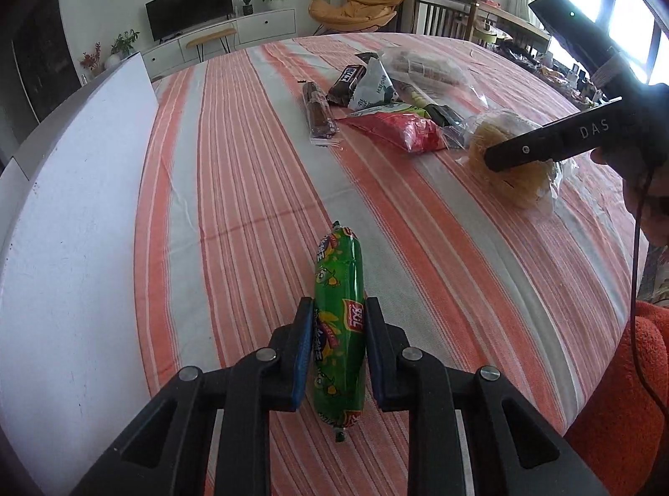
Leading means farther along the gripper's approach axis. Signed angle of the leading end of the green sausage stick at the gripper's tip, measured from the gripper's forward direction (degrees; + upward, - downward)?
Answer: 46
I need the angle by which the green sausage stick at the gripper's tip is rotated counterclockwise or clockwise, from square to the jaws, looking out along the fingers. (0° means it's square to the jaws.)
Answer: Counterclockwise by 2 degrees
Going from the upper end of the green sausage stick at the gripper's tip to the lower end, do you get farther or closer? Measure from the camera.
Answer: Closer
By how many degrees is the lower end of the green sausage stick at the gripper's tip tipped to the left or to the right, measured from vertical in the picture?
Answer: To the right by 1 degree
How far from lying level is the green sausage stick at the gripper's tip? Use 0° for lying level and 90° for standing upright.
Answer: 4 degrees
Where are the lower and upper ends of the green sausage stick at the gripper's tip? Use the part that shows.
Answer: (341, 441) and (336, 221)
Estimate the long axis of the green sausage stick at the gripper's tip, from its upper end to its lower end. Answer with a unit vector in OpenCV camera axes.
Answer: x=0.02, y=0.89, z=-0.45
